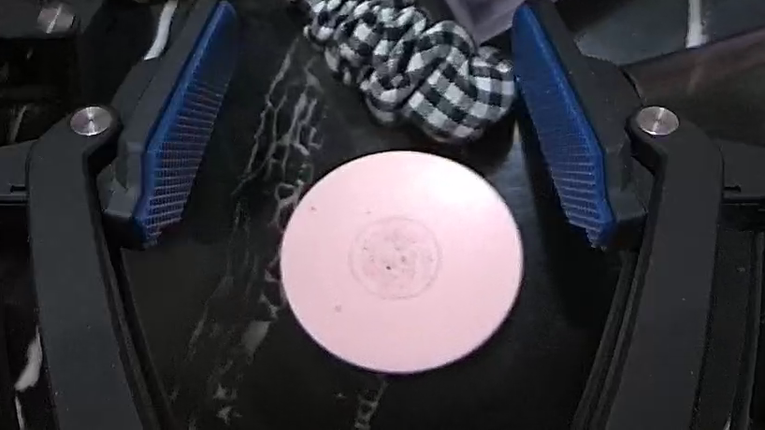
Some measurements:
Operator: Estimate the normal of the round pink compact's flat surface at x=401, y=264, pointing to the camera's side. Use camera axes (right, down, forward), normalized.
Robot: x=-0.22, y=-0.06, z=-0.97
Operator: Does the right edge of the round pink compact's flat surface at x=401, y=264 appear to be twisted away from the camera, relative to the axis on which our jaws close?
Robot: No.
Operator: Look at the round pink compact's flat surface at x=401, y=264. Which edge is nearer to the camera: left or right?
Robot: Right.
